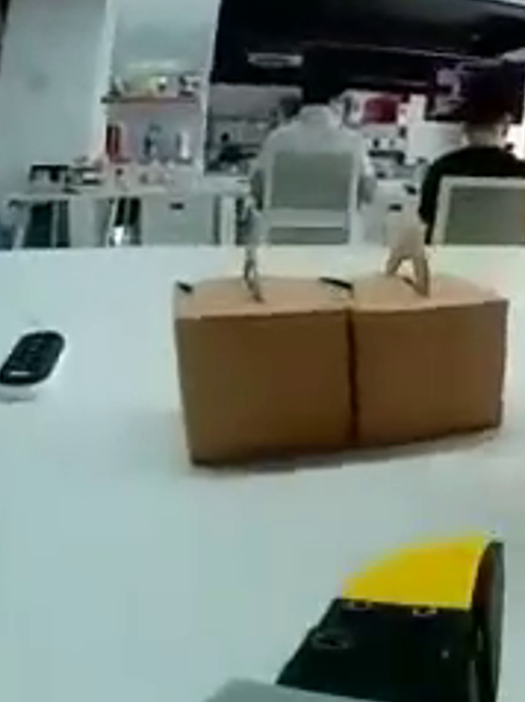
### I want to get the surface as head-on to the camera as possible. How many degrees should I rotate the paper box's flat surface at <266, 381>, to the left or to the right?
Turn it 8° to the left.

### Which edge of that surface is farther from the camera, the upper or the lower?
The lower edge.

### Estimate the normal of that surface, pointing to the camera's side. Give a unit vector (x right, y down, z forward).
[0.12, 0.29, -0.95]

